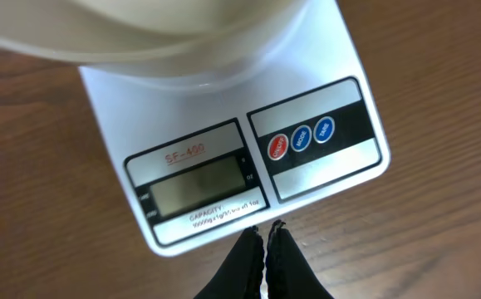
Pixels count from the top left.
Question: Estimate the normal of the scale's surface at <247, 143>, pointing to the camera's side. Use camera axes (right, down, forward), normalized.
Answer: x=-0.02, y=0.04, z=-1.00

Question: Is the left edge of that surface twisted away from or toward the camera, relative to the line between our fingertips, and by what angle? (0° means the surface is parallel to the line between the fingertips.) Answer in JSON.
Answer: {"direction": "toward", "degrees": 5}

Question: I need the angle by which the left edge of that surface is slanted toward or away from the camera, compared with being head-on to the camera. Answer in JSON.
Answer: {"direction": "none", "degrees": 0}

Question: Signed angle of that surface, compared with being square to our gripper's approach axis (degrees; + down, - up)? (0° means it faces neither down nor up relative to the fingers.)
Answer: -24

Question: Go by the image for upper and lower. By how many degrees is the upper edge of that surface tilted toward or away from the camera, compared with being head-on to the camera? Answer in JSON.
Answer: {"direction": "toward", "degrees": 1}

